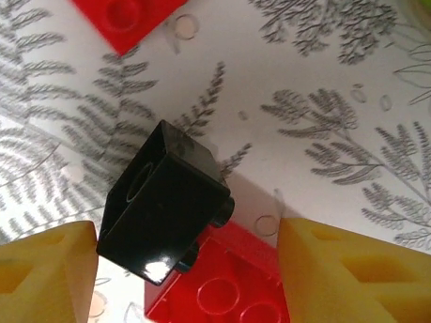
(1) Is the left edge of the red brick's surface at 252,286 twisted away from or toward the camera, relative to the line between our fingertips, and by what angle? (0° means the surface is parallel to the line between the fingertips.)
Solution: 9 deg toward
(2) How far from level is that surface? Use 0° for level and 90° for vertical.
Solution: 6 deg
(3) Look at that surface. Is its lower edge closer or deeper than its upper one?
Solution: Deeper
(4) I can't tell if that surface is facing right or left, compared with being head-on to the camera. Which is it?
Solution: Right
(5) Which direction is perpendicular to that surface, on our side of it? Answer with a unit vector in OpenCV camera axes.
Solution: (0.24, 0.27, -0.93)
